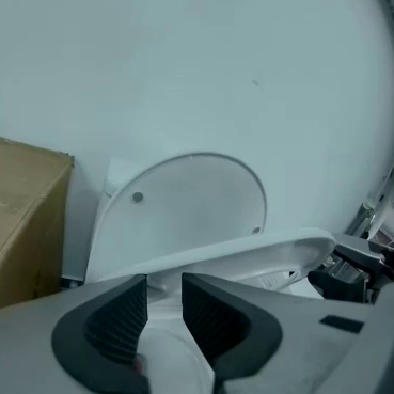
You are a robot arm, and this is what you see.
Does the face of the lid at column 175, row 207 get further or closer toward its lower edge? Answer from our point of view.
Further.
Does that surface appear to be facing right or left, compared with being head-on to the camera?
Right.
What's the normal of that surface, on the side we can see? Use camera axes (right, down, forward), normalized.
(0.42, 0.41, -0.81)
